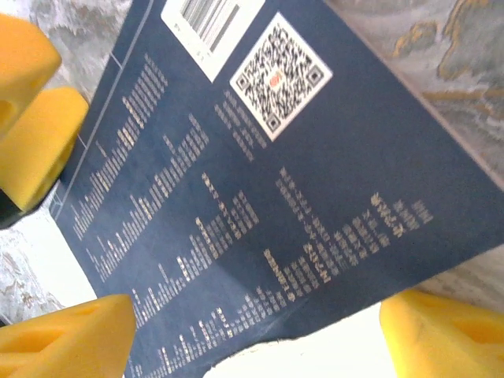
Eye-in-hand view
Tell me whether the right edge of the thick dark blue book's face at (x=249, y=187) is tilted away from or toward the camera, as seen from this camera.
toward the camera

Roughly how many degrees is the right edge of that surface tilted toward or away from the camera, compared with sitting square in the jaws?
toward the camera by 34°

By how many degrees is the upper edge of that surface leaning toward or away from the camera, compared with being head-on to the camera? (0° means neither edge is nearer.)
toward the camera by 13°

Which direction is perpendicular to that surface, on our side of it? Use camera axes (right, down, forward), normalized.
x=-0.56, y=0.19, z=-0.81

